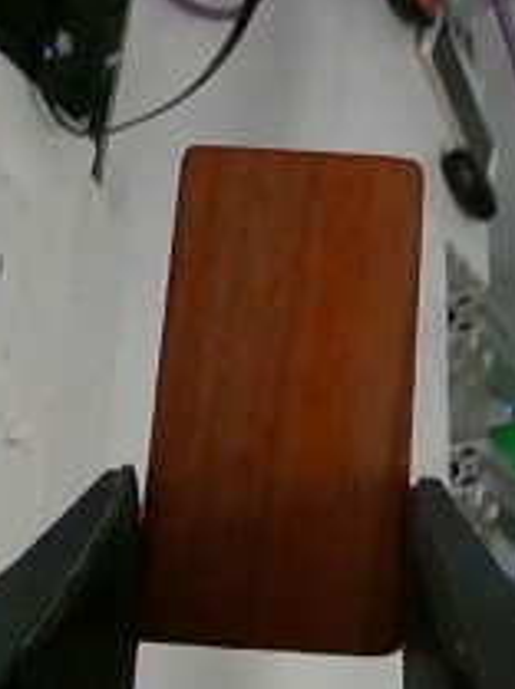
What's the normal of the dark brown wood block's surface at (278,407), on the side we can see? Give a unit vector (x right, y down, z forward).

[-0.08, -0.27, -0.96]

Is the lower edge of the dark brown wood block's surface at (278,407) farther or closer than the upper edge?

closer

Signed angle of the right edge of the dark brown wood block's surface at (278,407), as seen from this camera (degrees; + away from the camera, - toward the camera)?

-4

